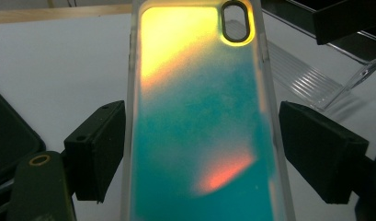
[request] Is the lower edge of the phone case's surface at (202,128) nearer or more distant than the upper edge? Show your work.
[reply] Normal (right, down, forward): [0.03, -0.28, -0.96]
Result: nearer
